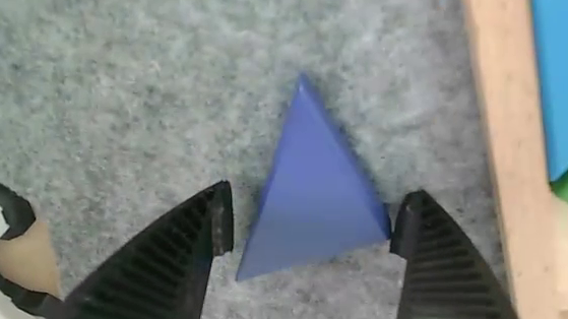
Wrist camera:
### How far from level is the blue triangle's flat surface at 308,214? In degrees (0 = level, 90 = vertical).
2 degrees

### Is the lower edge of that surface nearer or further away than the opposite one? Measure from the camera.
further away

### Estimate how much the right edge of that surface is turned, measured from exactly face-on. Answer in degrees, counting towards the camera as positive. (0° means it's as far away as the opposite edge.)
6

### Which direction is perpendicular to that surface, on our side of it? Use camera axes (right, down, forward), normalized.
(-0.12, 0.54, -0.83)

